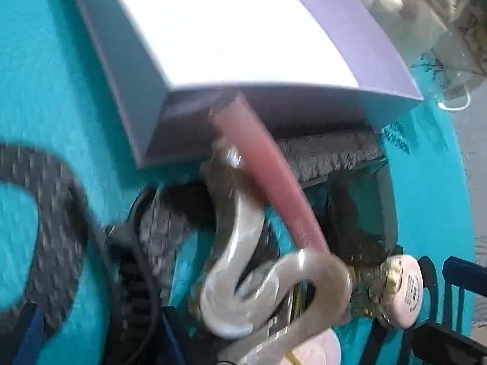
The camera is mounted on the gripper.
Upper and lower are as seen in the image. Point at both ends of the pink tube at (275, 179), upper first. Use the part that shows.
(223, 105) and (318, 259)
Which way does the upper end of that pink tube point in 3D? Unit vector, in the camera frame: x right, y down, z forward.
x=-0.53, y=-0.73, z=-0.42
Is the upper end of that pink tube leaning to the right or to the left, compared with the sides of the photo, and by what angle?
Left by 32 deg
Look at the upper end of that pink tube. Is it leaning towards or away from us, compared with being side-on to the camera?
Towards
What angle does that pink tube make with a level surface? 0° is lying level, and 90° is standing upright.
20 deg
